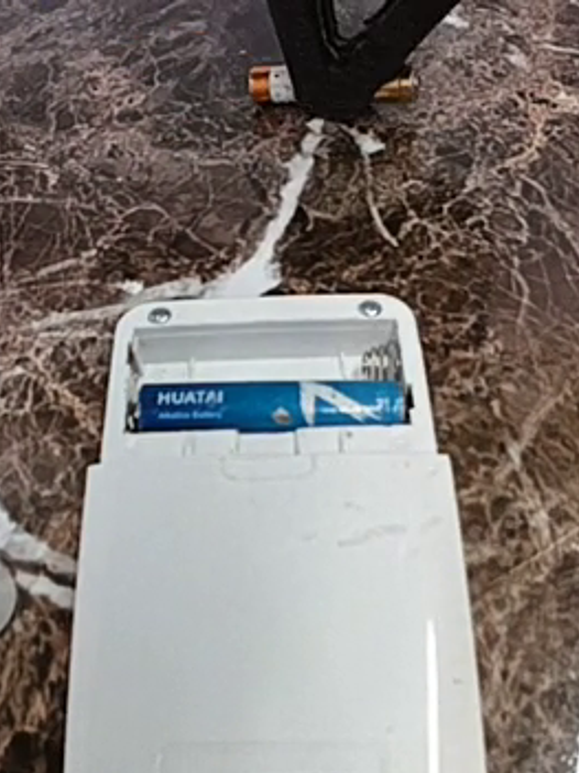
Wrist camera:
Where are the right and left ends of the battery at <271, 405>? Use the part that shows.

<406, 404> and <136, 410>

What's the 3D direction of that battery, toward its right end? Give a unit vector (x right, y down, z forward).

(1.00, -0.02, -0.02)

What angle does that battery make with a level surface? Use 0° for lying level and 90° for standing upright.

2°

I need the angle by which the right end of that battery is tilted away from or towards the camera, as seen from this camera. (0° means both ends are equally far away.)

Towards by 2°

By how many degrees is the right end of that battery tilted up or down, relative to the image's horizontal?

Up by 1°

